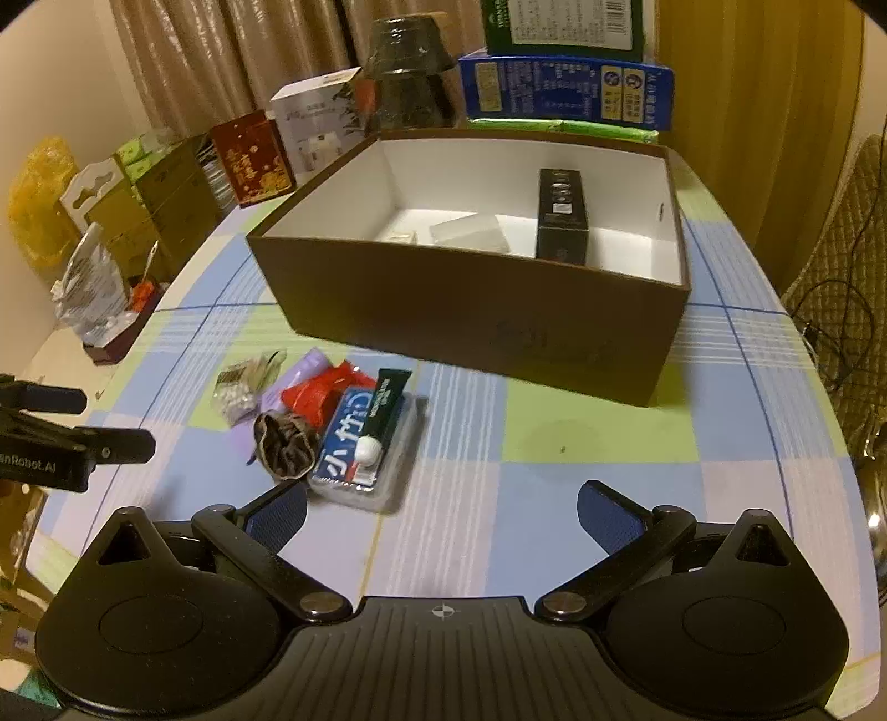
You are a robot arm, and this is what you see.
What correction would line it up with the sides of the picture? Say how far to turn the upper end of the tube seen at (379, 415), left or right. Turn it left by 19°.
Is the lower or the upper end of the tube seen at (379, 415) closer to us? Lower.
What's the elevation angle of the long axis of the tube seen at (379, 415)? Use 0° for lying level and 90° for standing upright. 6°.
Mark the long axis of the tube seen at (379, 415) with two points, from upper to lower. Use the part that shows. (396, 366) and (362, 464)
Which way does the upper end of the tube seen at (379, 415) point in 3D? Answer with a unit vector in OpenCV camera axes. (0.17, -0.68, 0.71)
